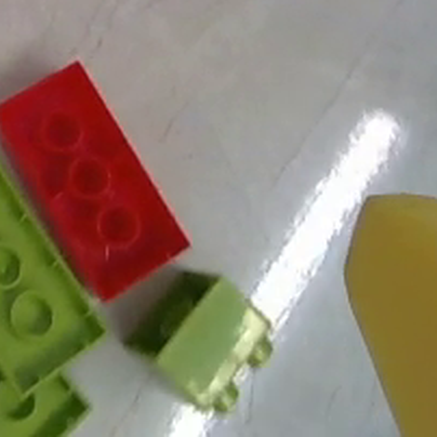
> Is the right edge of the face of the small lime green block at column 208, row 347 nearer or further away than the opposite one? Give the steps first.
Normal (right, down, forward): [0.39, 0.02, -0.92]
Result: Further away.
